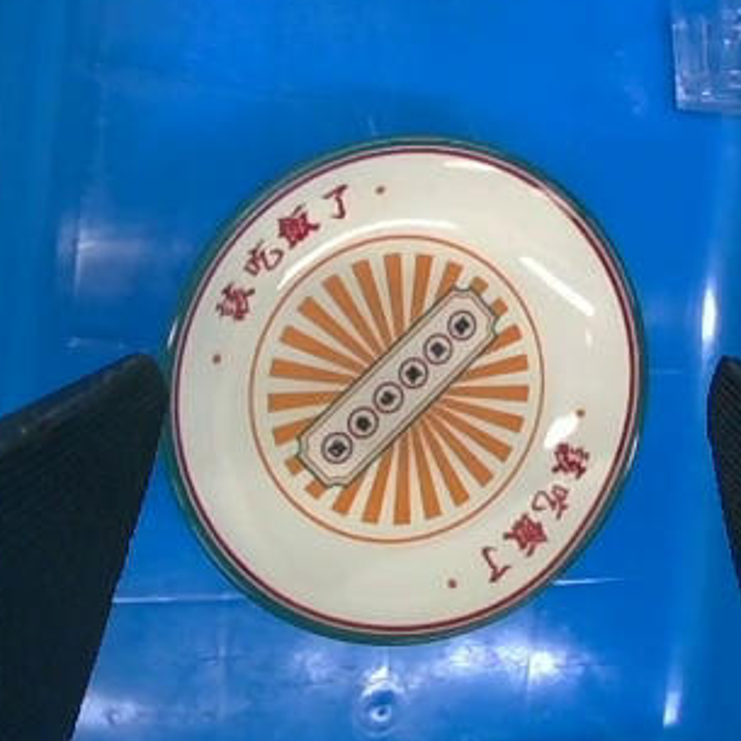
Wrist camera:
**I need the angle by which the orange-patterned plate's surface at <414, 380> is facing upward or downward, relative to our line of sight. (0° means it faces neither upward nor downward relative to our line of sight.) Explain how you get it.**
Normal (right, down, forward): (0.27, 0.15, -0.95)
Result: 9° downward

